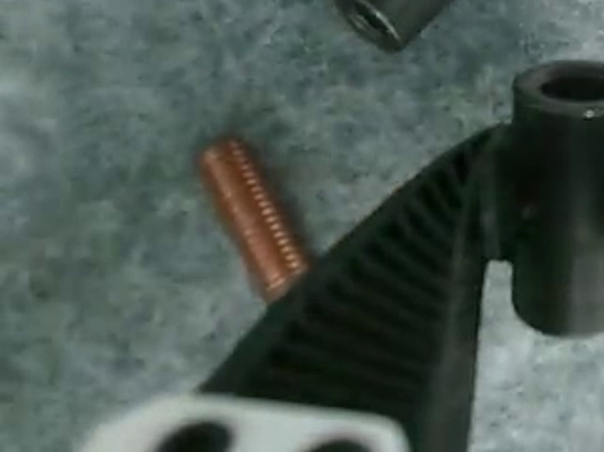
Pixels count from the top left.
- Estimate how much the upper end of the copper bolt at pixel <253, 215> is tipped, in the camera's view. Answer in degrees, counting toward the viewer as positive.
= -14
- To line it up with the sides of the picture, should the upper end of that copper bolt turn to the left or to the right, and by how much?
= Turn it right by 29°
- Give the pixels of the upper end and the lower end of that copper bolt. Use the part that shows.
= <213, 144> and <293, 287>
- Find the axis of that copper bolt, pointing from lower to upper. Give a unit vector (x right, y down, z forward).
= [-0.49, -0.85, 0.20]
